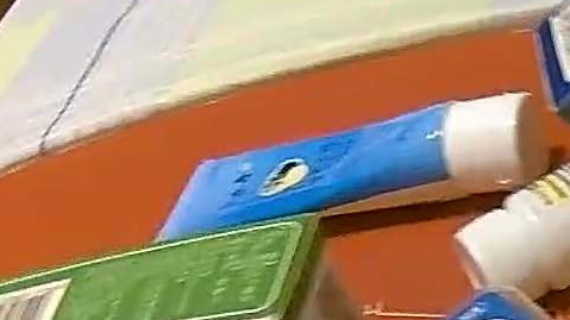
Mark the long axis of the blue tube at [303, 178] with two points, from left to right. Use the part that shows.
[153, 215] and [456, 148]
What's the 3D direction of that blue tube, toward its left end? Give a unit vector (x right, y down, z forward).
(-0.71, 0.15, 0.69)
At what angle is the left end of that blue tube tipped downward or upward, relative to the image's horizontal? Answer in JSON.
{"direction": "down", "degrees": 13}
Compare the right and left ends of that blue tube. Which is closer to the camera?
the right end
